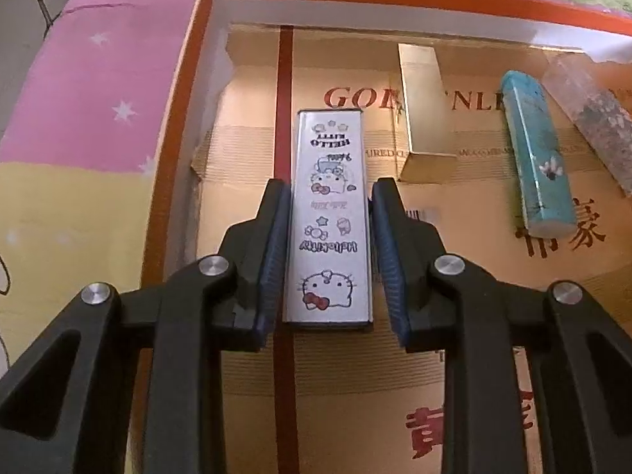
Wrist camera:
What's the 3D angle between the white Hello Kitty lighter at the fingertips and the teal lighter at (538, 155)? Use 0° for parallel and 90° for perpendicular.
7 degrees

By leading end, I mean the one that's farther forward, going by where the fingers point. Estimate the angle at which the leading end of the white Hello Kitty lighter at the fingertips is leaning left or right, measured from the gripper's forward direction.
right by 1 degree

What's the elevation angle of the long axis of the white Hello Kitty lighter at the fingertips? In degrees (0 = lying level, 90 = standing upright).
1 degree

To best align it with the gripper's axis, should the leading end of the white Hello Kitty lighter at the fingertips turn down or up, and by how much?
turn it down by 33 degrees

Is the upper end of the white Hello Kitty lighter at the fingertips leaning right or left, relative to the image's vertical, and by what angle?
right by 1 degree

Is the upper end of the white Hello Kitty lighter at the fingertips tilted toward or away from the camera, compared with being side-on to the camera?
away

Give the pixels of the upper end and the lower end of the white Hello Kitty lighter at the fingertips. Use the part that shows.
(331, 107) and (328, 329)

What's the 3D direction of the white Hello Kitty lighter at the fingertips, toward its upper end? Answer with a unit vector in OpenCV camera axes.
x=0.03, y=-0.94, z=0.34

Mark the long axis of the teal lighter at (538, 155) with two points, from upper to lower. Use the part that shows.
(516, 68) and (553, 242)

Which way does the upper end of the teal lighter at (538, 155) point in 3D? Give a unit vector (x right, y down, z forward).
x=0.15, y=-0.92, z=0.37

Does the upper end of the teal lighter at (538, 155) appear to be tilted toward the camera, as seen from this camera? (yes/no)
no

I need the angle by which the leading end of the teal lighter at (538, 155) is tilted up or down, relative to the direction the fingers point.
up by 31 degrees

